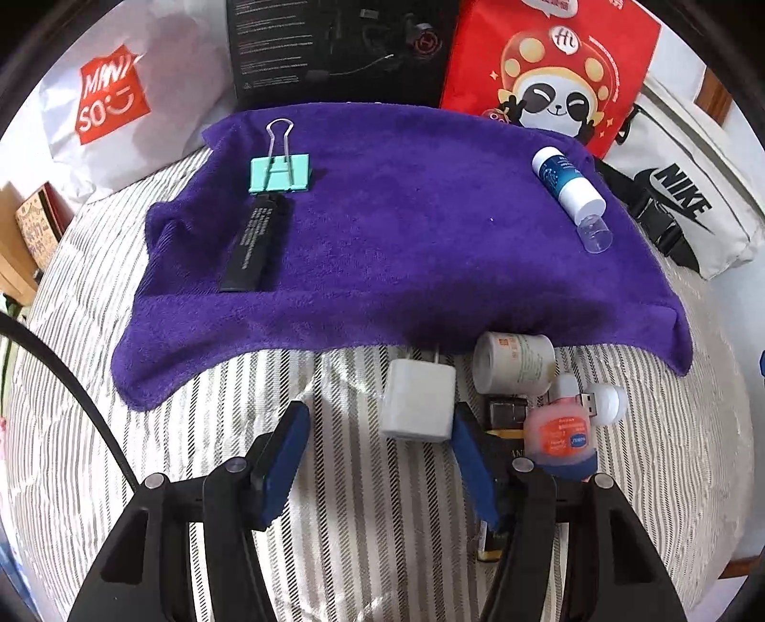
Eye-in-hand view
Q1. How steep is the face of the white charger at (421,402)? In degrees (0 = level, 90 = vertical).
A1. 2 degrees

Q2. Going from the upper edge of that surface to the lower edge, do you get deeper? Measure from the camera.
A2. no

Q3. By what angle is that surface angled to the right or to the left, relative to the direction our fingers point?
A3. 1 degree to the right

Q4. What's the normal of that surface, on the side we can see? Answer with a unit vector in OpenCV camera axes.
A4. (0.04, -0.46, -0.89)

